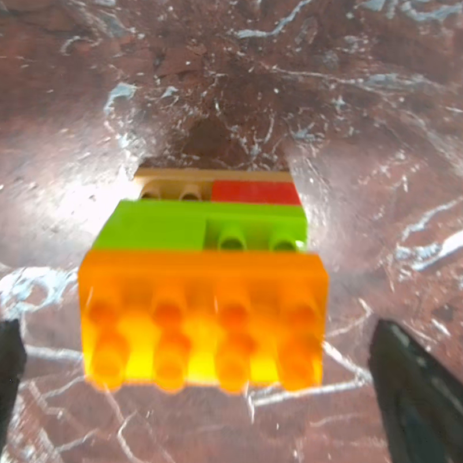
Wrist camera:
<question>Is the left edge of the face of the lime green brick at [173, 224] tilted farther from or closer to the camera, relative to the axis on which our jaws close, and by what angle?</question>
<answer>0 degrees</answer>
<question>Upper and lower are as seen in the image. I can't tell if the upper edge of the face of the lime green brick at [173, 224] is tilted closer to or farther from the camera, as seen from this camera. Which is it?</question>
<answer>farther</answer>
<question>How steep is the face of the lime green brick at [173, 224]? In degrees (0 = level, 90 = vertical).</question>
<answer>89 degrees</answer>
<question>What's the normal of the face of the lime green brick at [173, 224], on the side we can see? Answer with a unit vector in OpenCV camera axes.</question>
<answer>(0.04, -0.87, -0.50)</answer>
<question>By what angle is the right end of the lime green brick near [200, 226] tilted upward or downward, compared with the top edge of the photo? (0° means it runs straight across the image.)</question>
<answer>1 degree down</answer>
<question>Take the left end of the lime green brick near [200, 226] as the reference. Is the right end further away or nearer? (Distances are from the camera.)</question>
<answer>further away</answer>
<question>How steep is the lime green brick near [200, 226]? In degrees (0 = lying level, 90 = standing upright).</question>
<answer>11 degrees</answer>
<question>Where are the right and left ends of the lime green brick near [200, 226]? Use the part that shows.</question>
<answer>[306, 228] and [94, 223]</answer>
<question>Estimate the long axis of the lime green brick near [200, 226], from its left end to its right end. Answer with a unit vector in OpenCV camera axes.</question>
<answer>(0.97, 0.00, 0.23)</answer>
